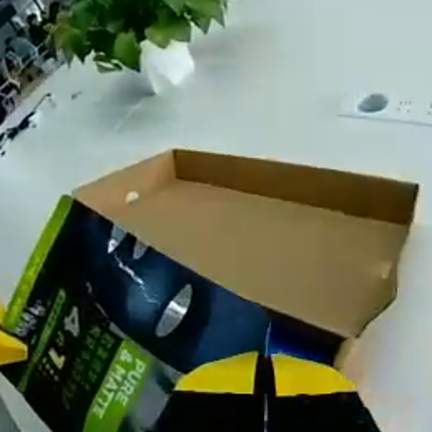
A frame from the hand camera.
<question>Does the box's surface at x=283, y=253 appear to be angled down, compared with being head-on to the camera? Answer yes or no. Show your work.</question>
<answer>Normal (right, down, forward): (-0.12, -0.90, -0.42)
Result: No</answer>
